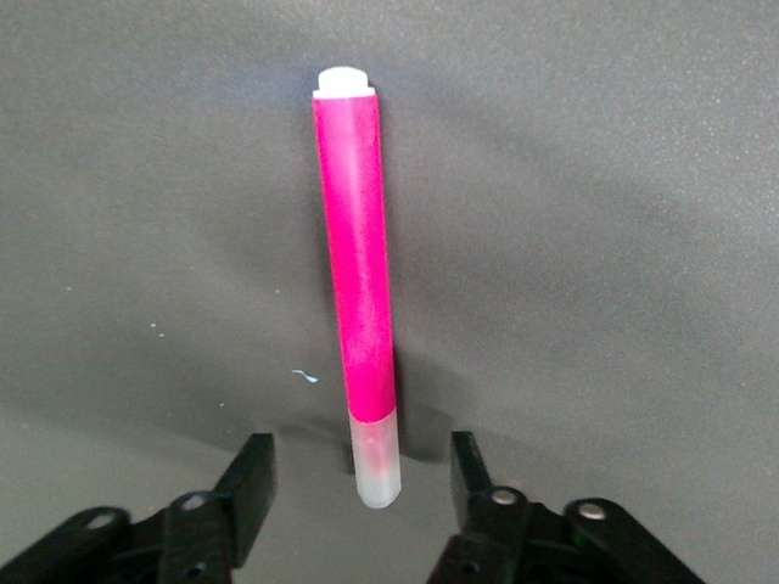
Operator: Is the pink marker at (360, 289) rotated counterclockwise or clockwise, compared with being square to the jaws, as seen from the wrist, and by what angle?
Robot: CCW by 2°
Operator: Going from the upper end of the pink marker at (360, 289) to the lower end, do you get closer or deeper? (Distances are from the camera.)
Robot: Deeper
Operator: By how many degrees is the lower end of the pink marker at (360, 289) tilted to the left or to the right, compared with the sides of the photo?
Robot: Right by 5°
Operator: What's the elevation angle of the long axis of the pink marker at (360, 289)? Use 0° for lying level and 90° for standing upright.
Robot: 1°
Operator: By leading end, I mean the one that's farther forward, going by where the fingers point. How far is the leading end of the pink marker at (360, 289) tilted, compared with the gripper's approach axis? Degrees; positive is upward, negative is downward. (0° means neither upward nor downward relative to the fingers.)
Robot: -71
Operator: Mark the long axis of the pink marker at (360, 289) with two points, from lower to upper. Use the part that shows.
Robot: (380, 507) and (341, 67)
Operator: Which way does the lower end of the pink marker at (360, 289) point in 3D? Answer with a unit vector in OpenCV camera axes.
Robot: x=0.06, y=0.92, z=0.40
